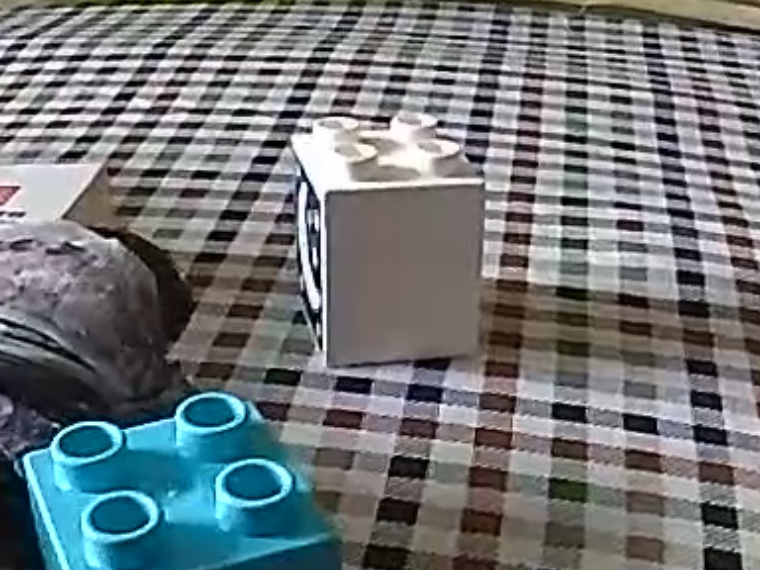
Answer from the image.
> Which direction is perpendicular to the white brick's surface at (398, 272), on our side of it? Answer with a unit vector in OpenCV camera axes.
(0.24, 0.42, -0.88)
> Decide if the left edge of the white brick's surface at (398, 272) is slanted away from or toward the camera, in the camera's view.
toward
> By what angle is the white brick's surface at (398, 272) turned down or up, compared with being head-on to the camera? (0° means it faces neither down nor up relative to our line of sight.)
down by 25°
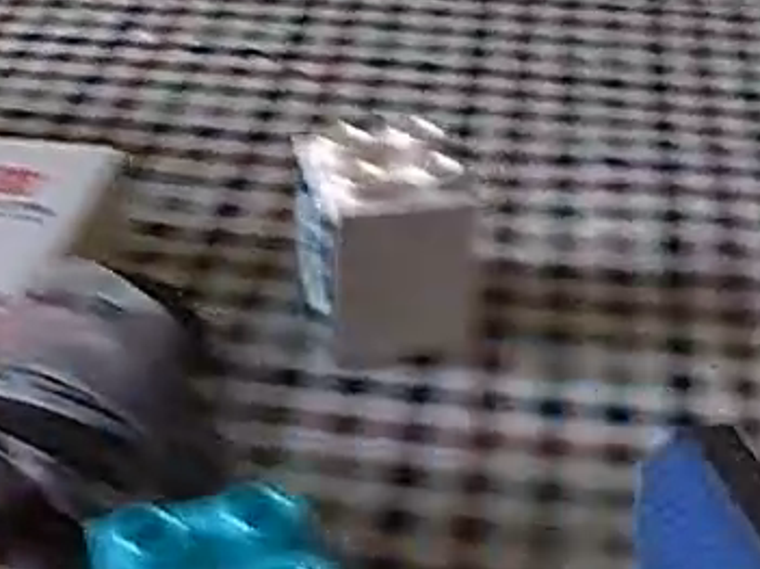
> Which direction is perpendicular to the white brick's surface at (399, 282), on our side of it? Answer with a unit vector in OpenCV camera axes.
(0.26, 0.53, -0.81)
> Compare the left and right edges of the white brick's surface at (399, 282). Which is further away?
right
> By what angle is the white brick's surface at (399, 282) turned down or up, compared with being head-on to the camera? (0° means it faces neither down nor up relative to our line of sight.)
down by 33°
